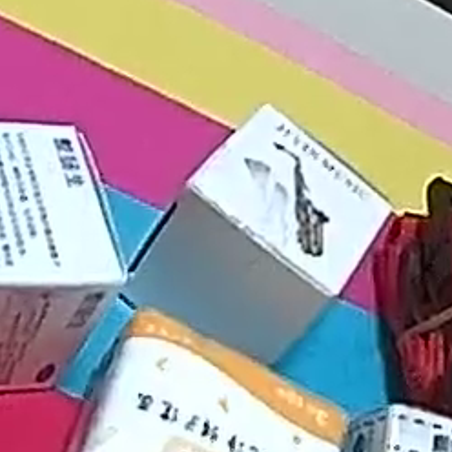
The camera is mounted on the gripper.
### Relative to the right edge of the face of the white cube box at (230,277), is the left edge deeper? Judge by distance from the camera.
yep

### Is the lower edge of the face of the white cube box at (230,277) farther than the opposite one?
yep

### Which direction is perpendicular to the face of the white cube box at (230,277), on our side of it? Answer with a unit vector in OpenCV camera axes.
(-0.41, 0.47, -0.78)

